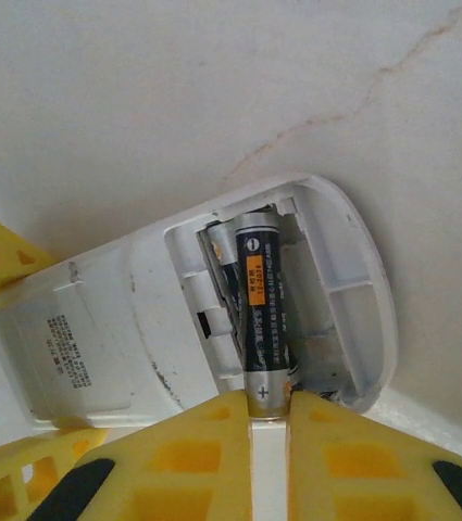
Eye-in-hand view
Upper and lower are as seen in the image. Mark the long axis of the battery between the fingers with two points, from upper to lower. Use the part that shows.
(253, 211) and (269, 418)
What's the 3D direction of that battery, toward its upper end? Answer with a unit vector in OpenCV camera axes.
[-0.07, -0.99, 0.11]
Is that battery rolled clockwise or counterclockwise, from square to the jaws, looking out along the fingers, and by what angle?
6 deg counterclockwise.
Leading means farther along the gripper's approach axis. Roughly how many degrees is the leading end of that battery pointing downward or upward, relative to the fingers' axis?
57 deg upward.
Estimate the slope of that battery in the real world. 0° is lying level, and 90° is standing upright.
15 deg.
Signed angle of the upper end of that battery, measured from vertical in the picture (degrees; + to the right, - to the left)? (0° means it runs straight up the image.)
-4
